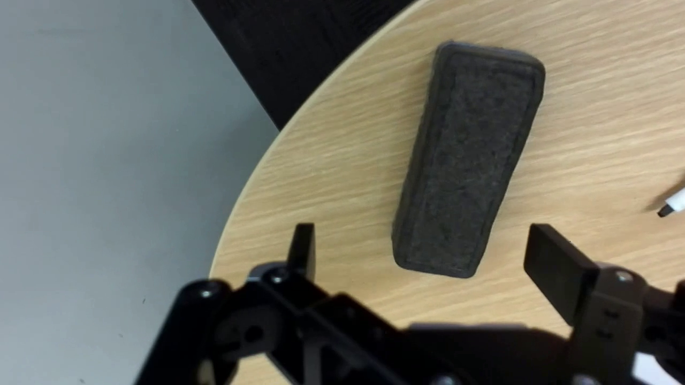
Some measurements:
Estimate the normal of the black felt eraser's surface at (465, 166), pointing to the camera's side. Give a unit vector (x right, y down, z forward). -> x=-0.11, y=0.43, z=-0.89
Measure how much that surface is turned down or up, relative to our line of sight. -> 22 degrees down
